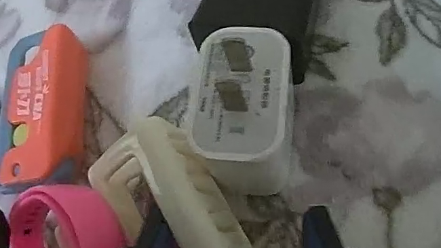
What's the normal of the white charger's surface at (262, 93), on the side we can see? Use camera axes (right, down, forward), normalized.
x=-0.19, y=-0.37, z=-0.91
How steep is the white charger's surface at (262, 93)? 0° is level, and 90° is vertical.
0°
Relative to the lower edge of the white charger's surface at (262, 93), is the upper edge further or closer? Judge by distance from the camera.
Further
